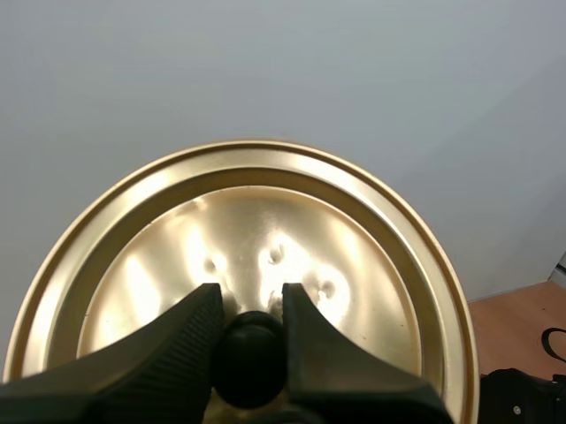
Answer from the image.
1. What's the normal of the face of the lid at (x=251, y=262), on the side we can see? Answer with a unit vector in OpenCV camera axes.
(0.04, -0.26, -0.97)
